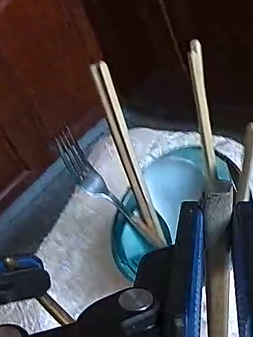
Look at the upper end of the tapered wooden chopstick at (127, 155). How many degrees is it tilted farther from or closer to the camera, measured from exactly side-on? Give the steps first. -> Ends: upper (98, 61); lower (159, 247)
Axis, lower to upper (right, down, forward): x=-0.30, y=-0.89, z=-0.36
Result: Closer by 20 degrees.
